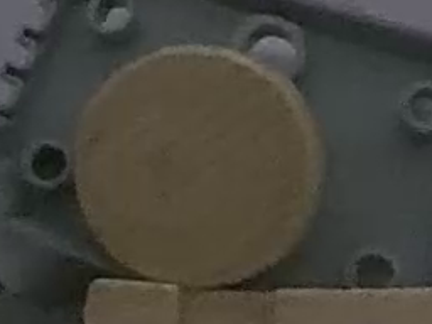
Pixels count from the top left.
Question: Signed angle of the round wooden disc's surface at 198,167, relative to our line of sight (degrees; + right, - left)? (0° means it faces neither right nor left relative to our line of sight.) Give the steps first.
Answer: Normal (right, down, forward): x=-0.24, y=0.05, z=-0.97
Result: -15

